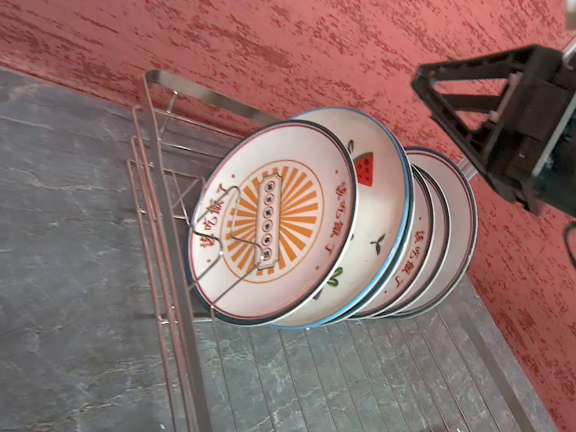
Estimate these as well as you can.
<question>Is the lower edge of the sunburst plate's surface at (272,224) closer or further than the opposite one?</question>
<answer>Closer.</answer>
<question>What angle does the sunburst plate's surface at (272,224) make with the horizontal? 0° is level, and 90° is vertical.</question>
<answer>68 degrees.</answer>
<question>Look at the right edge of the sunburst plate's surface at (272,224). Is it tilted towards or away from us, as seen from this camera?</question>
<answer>Towards us.</answer>
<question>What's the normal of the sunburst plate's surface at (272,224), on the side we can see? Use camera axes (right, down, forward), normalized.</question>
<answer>x=-0.57, y=-0.37, z=-0.73</answer>
